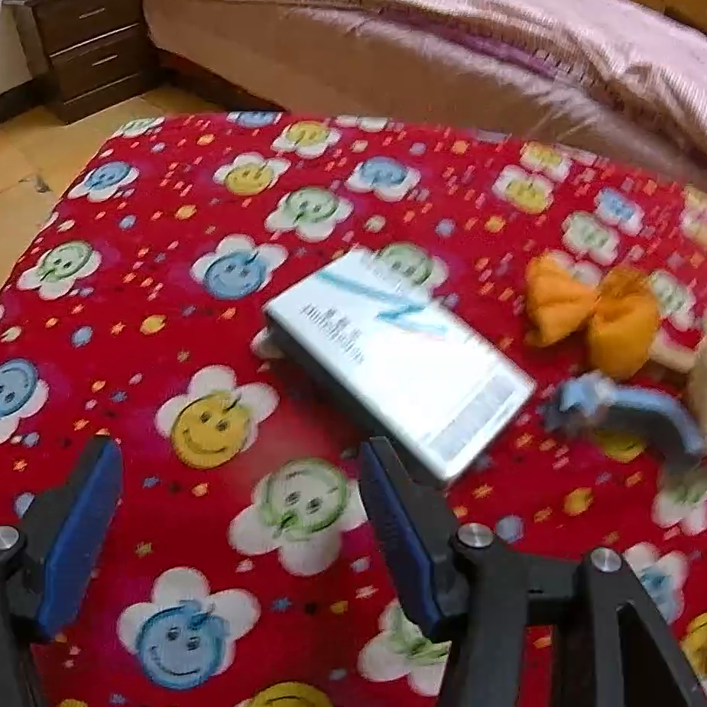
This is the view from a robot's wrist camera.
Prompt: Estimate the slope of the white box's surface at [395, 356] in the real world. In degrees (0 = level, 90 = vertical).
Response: 1 degree

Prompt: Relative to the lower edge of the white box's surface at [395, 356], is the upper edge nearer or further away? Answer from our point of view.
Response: Further away

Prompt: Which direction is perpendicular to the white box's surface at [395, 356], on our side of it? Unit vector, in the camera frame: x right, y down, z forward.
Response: x=0.09, y=-0.58, z=-0.81

